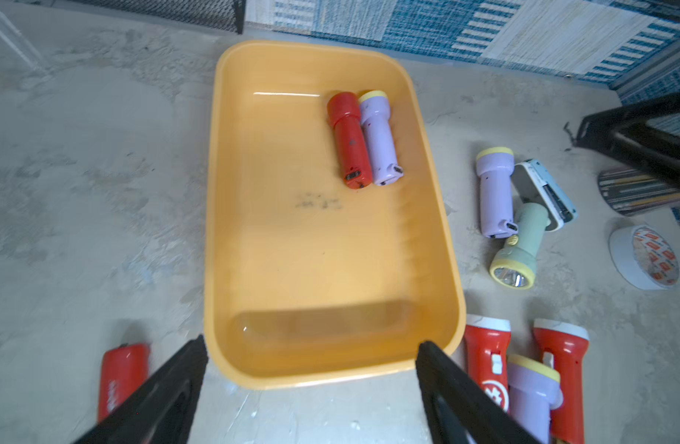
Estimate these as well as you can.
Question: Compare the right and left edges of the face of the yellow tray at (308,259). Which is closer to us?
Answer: left

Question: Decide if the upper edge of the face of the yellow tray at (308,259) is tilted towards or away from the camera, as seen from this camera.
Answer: away

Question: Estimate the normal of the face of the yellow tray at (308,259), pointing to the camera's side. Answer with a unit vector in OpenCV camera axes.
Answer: [0.27, -0.31, -0.91]

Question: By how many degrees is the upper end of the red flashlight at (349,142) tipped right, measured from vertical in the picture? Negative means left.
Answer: -13

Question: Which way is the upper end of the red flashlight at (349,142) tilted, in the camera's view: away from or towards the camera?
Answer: away

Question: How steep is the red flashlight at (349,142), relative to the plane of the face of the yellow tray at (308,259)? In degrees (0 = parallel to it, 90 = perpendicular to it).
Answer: 3 degrees

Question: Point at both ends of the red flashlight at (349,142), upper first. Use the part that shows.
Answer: (338,93) and (360,188)

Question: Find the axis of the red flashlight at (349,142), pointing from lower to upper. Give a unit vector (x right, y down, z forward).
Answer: [-0.20, -0.96, 0.20]

